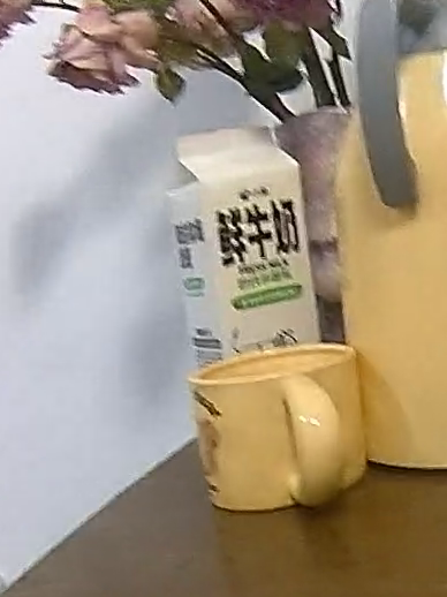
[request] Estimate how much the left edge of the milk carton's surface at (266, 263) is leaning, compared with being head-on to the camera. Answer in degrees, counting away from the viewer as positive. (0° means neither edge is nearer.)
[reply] -22
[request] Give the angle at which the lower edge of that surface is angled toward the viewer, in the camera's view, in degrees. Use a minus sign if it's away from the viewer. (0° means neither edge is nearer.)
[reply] 3
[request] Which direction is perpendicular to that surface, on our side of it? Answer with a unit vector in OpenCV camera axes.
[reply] x=0.32, y=-0.02, z=-0.95
